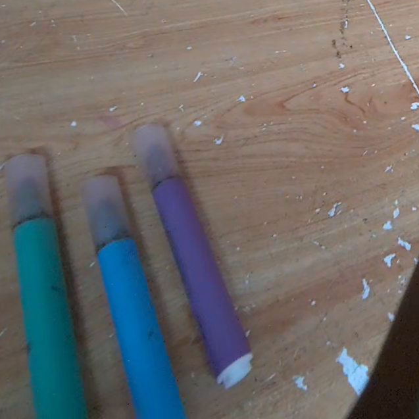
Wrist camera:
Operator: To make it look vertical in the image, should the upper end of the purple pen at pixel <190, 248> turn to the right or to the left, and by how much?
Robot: Turn it 20° to the right.
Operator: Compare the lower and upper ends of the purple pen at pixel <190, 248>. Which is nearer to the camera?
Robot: The lower end.
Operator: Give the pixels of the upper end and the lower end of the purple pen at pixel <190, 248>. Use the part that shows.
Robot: <146, 125> and <238, 381>
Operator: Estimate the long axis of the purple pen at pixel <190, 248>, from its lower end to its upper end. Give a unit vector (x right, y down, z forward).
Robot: x=-0.39, y=-0.83, z=0.40
